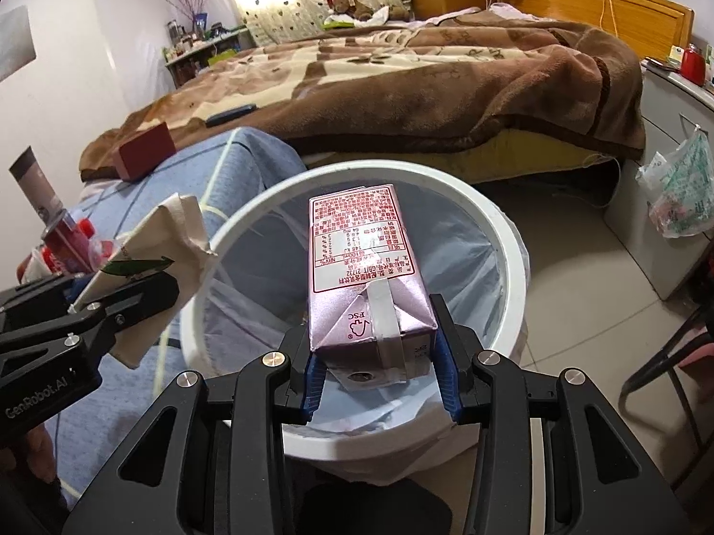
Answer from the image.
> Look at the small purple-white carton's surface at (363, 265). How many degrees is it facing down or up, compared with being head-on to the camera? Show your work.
Normal (right, down, forward): (-0.18, -0.58, -0.79)
Result: Up by 36°.
